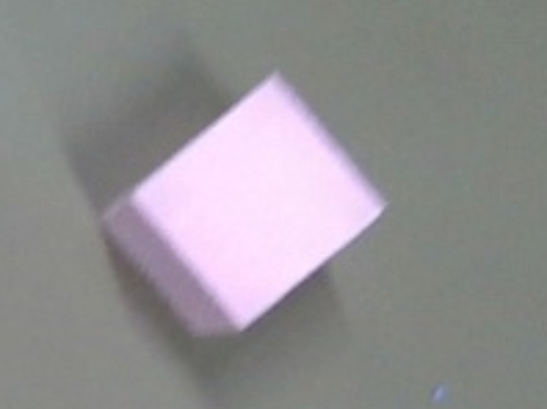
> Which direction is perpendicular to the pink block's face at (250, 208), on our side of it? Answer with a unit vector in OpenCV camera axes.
(0.33, -0.15, -0.93)
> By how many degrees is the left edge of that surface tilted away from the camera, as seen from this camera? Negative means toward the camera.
-18
